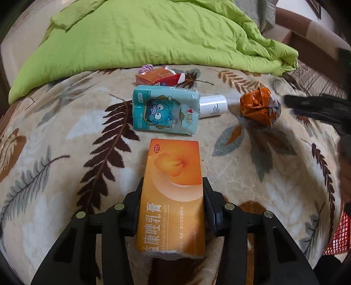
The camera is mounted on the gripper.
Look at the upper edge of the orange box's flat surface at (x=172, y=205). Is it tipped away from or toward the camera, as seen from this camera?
away from the camera

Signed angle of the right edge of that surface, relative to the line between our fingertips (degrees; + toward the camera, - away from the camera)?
-3

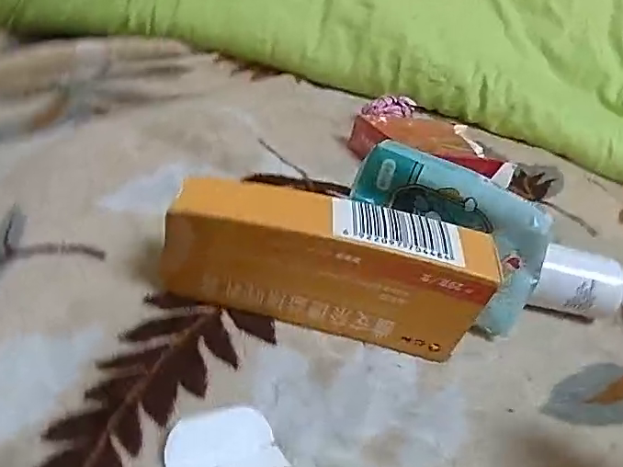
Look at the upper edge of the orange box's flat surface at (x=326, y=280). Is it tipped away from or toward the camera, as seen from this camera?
toward the camera

